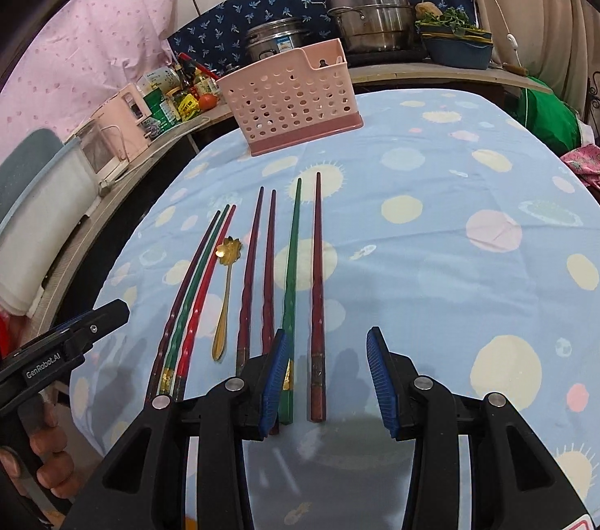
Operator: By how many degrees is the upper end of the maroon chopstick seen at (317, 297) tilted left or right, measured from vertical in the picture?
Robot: 0°
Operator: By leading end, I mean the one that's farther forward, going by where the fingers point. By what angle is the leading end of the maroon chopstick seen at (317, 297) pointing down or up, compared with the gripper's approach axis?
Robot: Up by 38°
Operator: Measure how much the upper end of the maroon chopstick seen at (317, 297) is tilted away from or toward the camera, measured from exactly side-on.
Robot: Away from the camera by 42°
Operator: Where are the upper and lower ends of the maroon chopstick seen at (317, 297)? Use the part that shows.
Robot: (318, 172) and (318, 422)
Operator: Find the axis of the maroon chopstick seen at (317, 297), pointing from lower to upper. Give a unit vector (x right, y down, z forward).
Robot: x=0.05, y=-0.77, z=0.63
